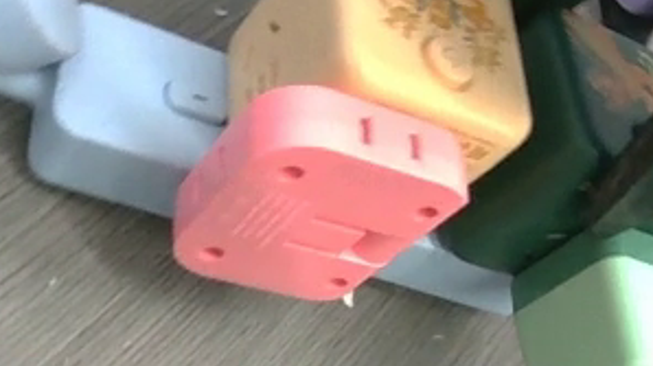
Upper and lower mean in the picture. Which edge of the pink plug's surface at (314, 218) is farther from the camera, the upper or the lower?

Lower.

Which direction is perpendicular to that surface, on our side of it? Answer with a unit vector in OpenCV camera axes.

x=0.06, y=0.80, z=-0.59

